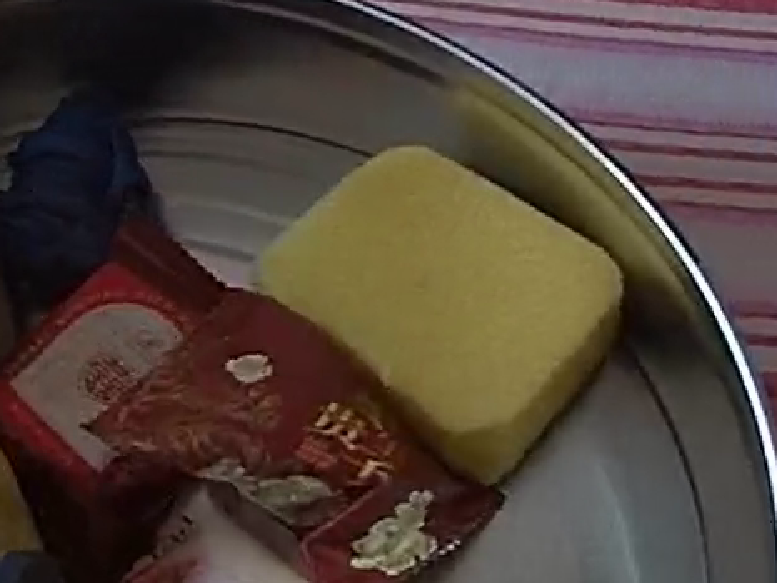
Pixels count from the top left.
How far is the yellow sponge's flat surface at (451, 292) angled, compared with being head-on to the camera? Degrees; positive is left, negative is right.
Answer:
6
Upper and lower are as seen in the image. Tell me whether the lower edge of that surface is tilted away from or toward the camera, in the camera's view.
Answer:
toward
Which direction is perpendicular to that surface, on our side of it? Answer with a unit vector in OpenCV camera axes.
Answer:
[-0.14, -0.40, -0.91]
